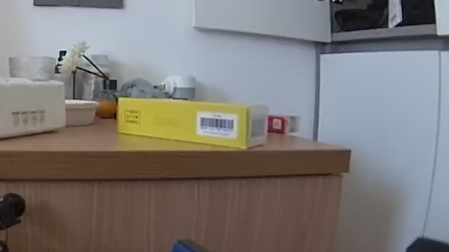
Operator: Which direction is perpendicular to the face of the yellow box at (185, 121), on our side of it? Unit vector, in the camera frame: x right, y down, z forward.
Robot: (-0.45, 0.00, -0.89)
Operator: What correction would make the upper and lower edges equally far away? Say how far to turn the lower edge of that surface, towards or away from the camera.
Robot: 0°.
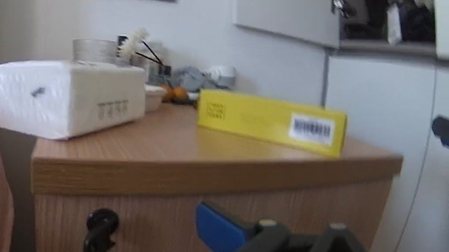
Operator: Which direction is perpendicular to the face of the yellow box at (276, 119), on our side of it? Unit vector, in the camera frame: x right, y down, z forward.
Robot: (-0.41, 0.05, -0.91)
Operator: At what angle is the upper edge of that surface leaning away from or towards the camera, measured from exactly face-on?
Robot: Towards the camera by 2°.
